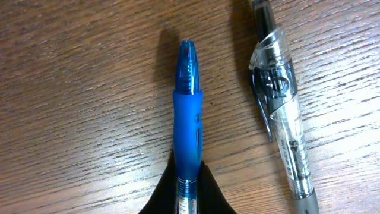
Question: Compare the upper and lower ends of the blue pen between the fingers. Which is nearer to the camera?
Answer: The upper end

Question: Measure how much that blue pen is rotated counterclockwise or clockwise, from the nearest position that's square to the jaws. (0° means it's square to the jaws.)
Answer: 0°

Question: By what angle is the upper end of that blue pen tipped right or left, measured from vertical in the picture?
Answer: 0°

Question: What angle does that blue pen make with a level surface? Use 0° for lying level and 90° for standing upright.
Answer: 8°

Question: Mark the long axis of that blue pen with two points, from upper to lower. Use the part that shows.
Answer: (188, 40) and (187, 213)

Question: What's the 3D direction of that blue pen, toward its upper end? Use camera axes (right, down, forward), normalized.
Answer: [0.01, -0.95, -0.32]

